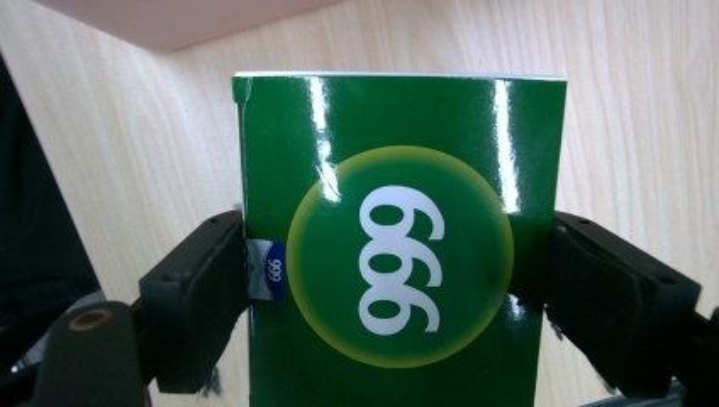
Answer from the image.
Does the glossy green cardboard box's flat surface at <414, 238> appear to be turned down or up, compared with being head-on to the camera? Down
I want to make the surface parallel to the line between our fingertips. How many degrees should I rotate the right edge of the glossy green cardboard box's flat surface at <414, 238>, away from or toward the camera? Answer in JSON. {"turn": "away", "degrees": 2}
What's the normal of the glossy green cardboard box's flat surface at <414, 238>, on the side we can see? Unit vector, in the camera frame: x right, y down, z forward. (-0.03, 0.16, -0.99)
